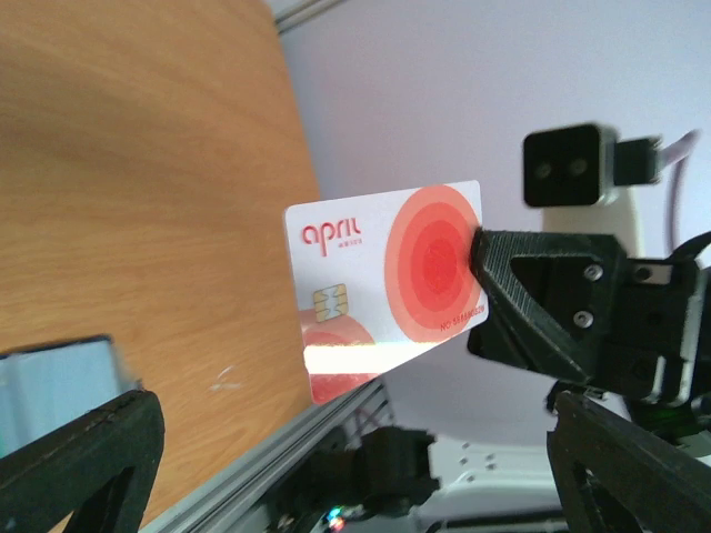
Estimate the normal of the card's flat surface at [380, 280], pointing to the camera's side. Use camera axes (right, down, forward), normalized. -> (0.65, 0.04, -0.76)
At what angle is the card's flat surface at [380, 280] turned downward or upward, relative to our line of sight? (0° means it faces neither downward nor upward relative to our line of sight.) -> 5° down.
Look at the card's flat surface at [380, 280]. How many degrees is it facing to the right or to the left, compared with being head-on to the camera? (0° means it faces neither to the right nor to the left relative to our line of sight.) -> 44° right.
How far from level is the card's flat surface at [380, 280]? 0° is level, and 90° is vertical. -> 33°.
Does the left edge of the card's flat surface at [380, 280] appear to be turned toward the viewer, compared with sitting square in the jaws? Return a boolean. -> True
